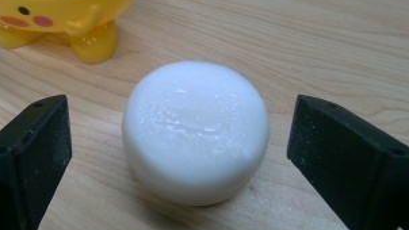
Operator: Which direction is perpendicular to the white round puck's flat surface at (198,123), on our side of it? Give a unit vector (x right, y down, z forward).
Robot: x=0.13, y=-0.47, z=-0.87
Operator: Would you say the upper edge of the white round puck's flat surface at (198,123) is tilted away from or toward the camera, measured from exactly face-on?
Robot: away from the camera
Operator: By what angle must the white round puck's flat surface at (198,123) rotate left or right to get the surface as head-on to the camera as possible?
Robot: turn it left by 7 degrees
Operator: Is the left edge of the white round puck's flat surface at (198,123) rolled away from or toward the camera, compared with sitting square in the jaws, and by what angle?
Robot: away from the camera by 1 degree
